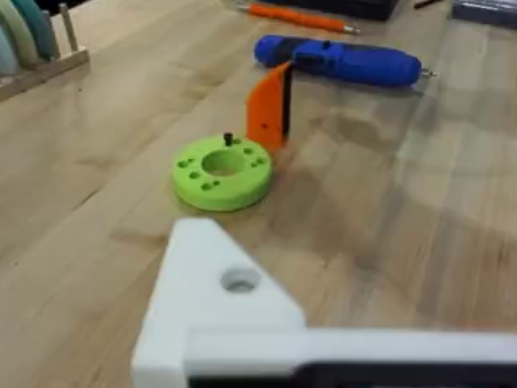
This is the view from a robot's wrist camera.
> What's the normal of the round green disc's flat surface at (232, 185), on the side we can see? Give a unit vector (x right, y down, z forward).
(-0.01, -0.74, -0.68)
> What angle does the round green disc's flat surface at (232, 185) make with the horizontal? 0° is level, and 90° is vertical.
1 deg
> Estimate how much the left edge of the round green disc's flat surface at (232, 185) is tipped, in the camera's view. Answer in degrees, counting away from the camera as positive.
3
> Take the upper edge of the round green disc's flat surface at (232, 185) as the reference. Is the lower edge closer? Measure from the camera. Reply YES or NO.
YES
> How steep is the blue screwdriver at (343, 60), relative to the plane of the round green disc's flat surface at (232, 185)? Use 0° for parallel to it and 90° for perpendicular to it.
1 deg
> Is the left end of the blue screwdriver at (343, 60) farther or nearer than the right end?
farther
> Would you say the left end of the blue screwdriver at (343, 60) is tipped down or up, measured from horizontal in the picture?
up
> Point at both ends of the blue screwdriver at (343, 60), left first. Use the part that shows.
(255, 45) and (432, 76)
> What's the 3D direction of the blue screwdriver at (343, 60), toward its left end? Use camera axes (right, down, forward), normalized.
(-0.93, -0.23, 0.29)
